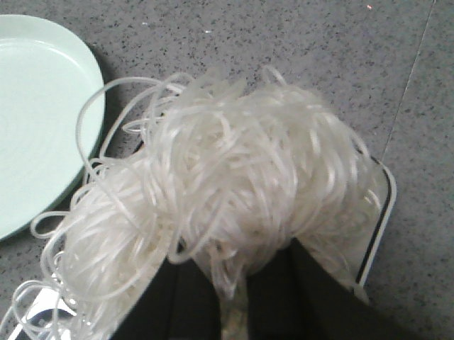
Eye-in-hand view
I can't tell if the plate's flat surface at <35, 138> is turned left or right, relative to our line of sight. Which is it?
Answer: Left
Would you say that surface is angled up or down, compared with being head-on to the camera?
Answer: Up
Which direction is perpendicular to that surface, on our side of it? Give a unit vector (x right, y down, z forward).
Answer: x=-0.08, y=-0.37, z=-0.93
